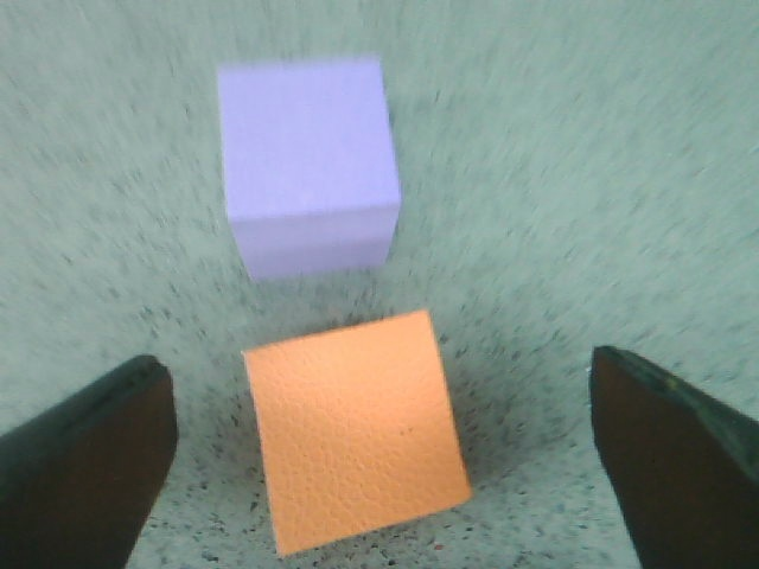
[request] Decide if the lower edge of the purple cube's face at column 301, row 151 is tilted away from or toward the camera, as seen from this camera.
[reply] Toward.
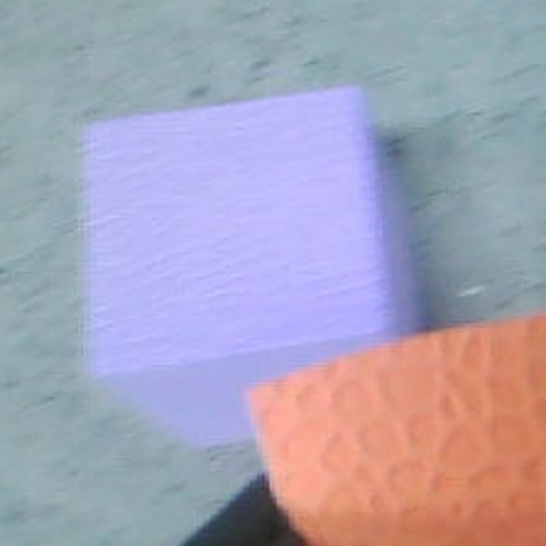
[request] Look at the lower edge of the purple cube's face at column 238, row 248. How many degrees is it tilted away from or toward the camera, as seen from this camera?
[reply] Toward by 25 deg.
